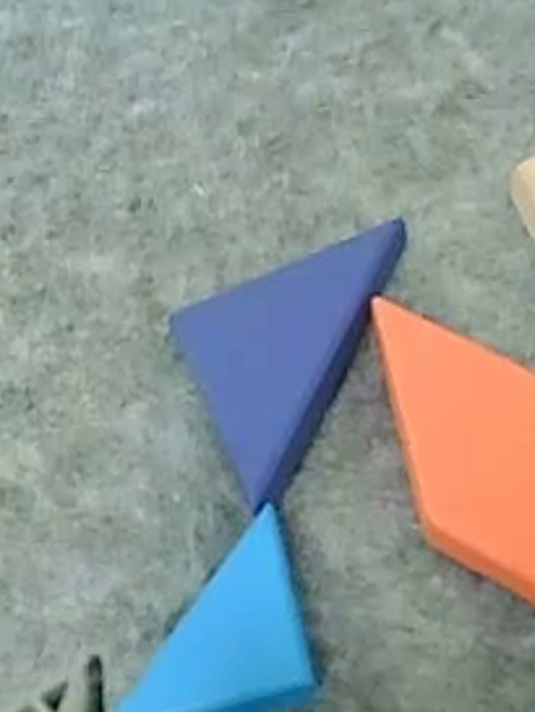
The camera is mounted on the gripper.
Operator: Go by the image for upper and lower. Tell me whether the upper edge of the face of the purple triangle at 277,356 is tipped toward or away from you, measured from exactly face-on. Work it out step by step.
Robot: Normal (right, down, forward): (-0.16, -0.58, -0.80)
Result: away from me
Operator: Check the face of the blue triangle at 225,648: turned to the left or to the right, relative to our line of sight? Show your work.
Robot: Normal (right, down, forward): (-0.23, -0.63, -0.74)
Result: to the left
